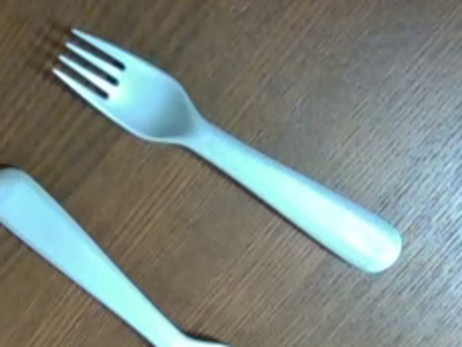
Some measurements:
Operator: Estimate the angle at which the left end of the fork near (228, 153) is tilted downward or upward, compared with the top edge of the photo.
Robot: up by 32 degrees
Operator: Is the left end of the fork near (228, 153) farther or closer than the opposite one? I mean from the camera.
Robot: closer
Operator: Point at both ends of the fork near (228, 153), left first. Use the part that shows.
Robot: (62, 49) and (395, 260)
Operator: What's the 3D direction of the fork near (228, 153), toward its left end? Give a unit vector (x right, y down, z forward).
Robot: [-0.82, -0.52, -0.24]
